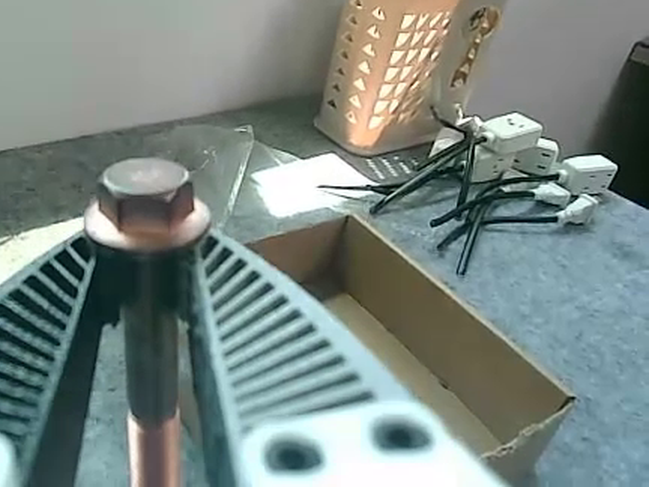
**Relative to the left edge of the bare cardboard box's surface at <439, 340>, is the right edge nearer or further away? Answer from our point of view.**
nearer

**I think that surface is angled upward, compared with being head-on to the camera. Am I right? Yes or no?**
no

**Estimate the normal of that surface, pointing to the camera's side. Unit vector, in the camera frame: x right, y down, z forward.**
x=-0.73, y=0.21, z=-0.65

